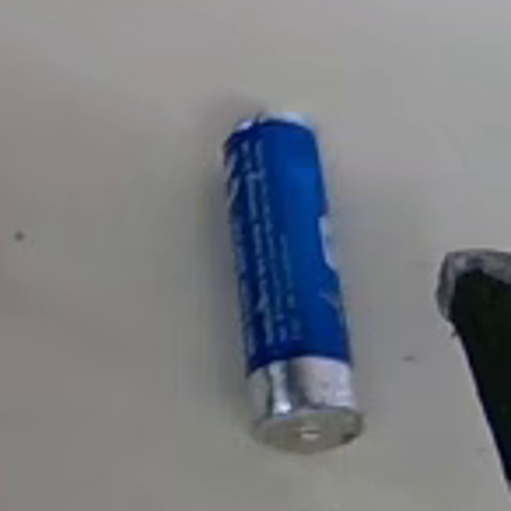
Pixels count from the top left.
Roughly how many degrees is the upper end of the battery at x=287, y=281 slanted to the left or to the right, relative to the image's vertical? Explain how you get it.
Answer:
Ends: upper x=262, y=115; lower x=311, y=450
Result: To the left by 8°
